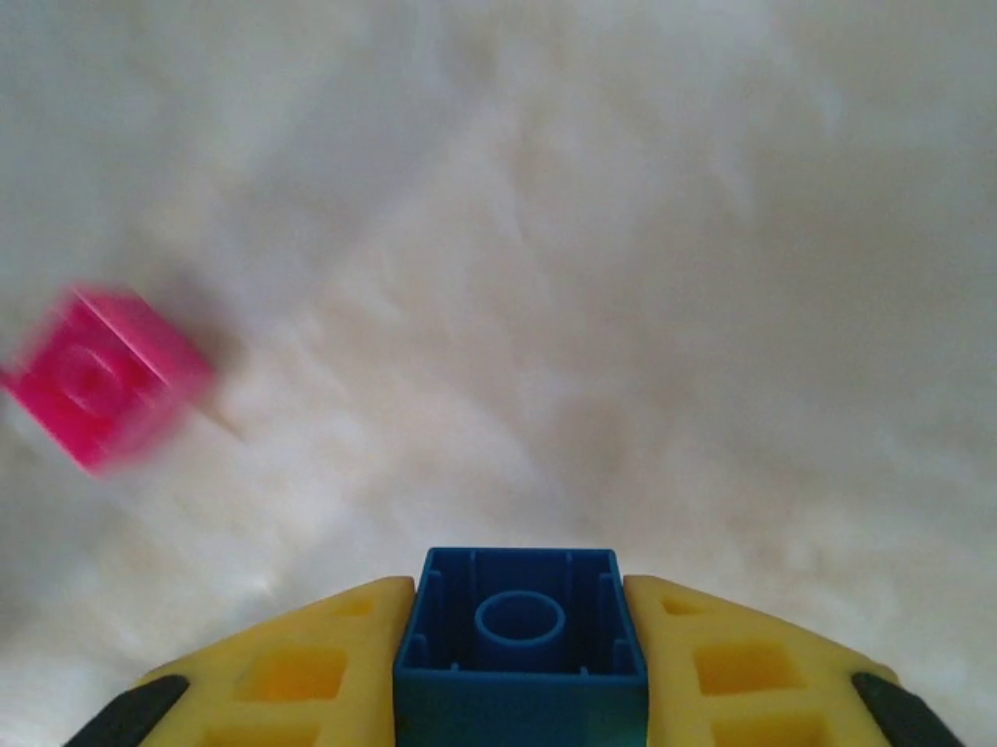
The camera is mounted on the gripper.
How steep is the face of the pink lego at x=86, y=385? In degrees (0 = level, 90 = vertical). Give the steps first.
Normal (right, down, forward): x=-0.07, y=0.06, z=-1.00
Up: x=-0.15, y=0.05, z=-0.99
Result: 4°.
